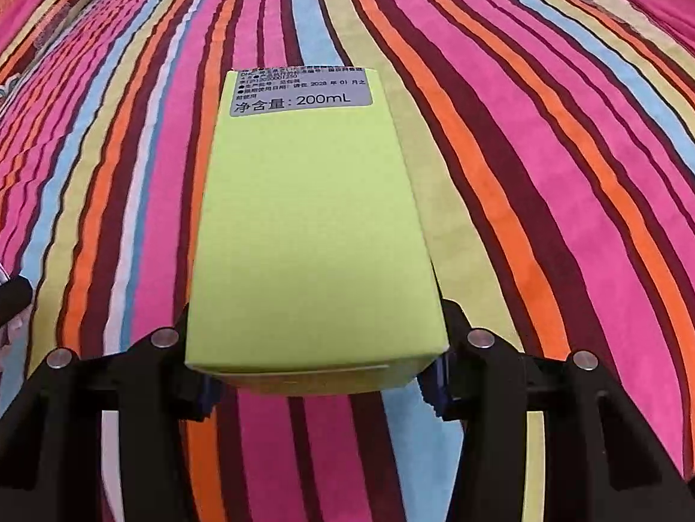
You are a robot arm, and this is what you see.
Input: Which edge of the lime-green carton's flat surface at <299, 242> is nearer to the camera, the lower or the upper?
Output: Lower.
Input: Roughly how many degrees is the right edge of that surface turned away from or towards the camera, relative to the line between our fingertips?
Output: 2° towards.
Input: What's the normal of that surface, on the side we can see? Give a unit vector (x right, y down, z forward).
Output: x=0.02, y=-0.35, z=-0.94
